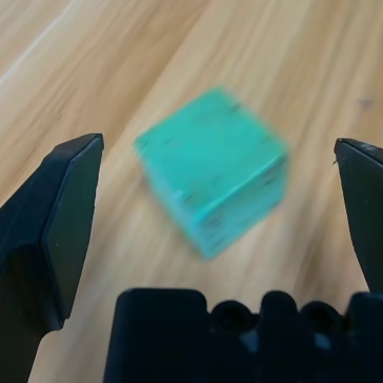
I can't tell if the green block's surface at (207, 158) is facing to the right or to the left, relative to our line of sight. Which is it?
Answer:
left
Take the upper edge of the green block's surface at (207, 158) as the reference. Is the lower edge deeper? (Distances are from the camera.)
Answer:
no
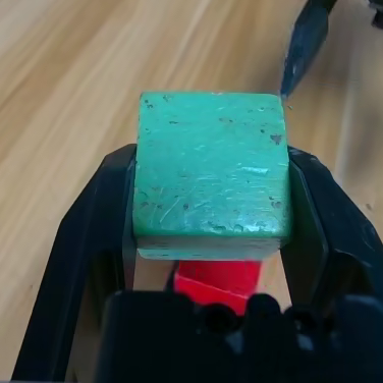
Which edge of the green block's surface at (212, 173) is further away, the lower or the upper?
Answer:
upper
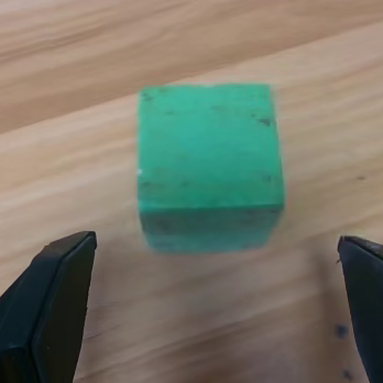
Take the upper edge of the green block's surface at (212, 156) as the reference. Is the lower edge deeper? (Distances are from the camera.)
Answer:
no
